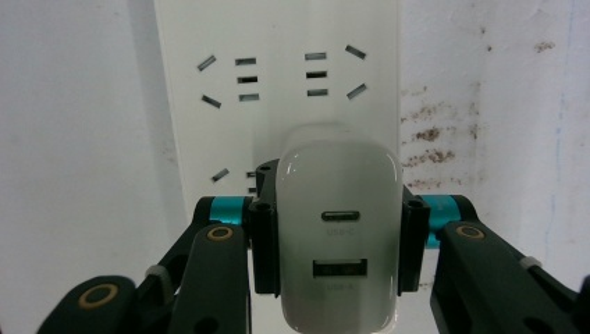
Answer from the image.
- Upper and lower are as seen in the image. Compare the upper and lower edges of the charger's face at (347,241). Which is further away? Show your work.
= Normal (right, down, forward): x=-0.03, y=0.20, z=-0.98
Result: the lower edge
